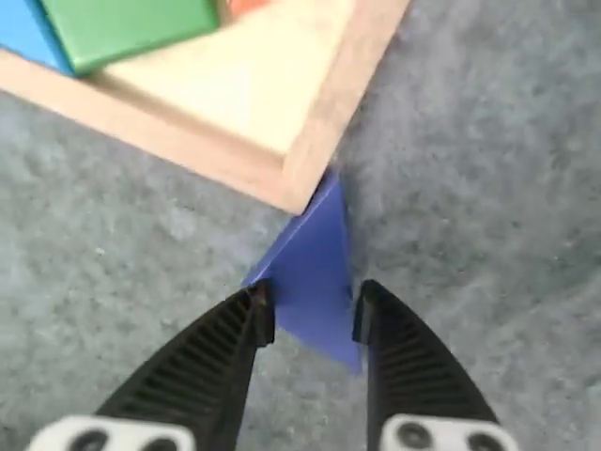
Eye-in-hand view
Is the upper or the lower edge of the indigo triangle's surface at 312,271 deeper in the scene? lower
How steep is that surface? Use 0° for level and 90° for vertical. 0 deg
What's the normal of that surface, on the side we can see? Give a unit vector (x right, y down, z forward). (-0.01, 0.42, -0.91)
